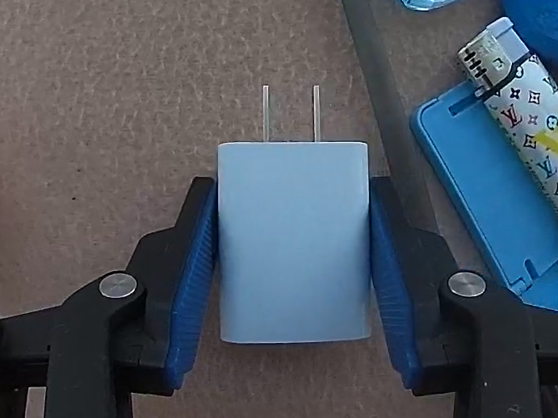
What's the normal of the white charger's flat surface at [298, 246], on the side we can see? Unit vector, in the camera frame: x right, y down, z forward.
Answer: (-0.01, 0.01, -1.00)
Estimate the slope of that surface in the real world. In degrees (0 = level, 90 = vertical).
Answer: 6 degrees
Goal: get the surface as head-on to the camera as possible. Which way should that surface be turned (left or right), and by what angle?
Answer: turn it left by 2 degrees
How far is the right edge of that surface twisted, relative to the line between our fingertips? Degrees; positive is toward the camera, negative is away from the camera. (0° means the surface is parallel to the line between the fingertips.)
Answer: 0
